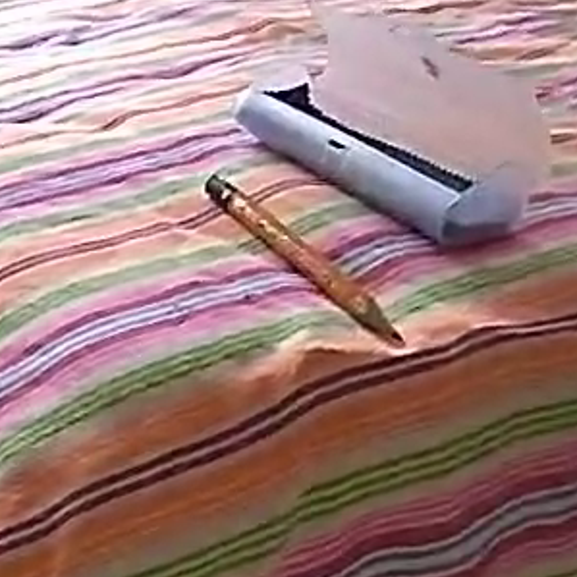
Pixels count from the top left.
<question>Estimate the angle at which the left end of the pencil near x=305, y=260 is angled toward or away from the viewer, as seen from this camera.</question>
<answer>48° away</answer>
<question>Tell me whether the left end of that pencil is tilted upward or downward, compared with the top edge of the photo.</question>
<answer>up</answer>
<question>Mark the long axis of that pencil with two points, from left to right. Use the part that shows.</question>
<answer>x=205, y=182 and x=403, y=343</answer>
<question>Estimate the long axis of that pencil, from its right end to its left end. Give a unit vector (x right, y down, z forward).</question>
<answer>[-0.53, -0.41, 0.74]</answer>
